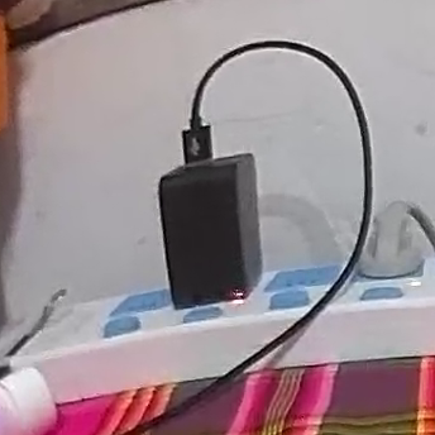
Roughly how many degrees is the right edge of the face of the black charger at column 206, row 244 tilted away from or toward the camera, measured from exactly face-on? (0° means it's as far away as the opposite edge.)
Toward the camera by 12 degrees
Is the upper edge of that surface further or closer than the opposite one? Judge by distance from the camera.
Closer
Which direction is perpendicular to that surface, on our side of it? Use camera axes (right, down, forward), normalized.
x=-0.20, y=0.22, z=-0.95
